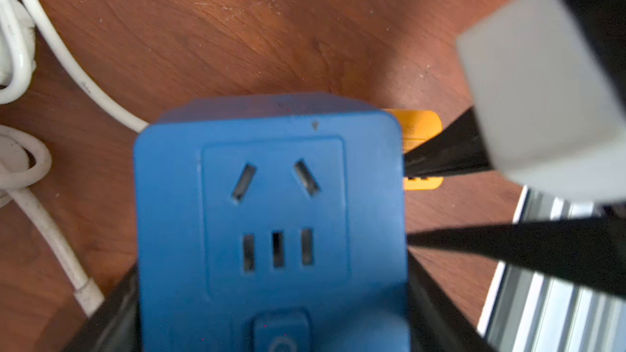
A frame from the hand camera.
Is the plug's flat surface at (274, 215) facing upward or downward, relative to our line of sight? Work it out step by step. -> Normal (right, down, forward): x=0.21, y=0.24, z=-0.95
Result: Down
